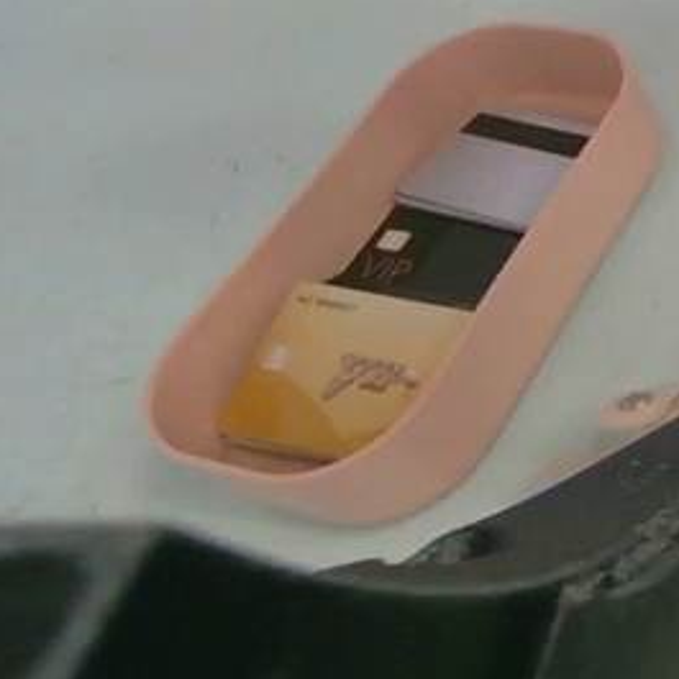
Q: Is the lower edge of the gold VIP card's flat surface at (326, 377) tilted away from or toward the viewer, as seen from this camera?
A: Toward
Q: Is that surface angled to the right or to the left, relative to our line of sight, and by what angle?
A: Left by 40 degrees
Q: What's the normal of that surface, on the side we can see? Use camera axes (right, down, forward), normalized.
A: [-0.59, -0.39, -0.71]
